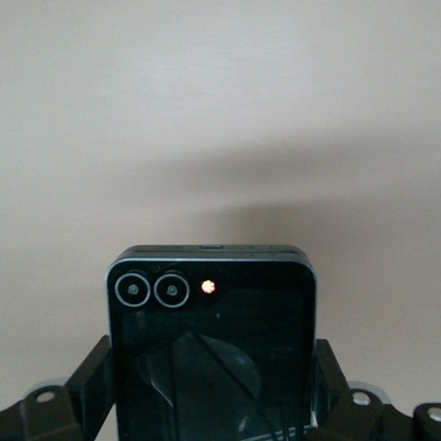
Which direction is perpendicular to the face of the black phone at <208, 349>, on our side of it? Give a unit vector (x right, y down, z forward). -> (-0.05, 0.19, -0.98)
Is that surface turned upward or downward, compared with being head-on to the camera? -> downward
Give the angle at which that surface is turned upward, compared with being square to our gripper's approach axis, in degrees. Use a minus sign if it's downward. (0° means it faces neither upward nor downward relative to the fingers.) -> -4
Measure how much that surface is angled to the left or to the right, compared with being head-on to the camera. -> to the left by 5 degrees
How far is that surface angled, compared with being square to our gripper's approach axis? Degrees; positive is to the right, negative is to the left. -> 0
